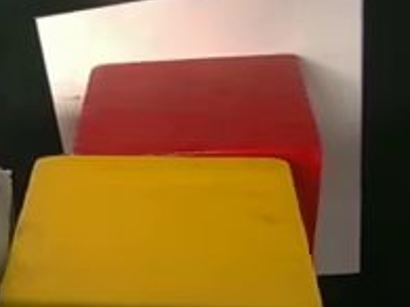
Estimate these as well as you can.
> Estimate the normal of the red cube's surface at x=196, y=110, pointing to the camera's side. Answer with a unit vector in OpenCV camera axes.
(-0.02, -0.88, -0.48)
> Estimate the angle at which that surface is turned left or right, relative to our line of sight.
3 deg left.
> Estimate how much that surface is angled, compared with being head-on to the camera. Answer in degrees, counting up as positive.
64
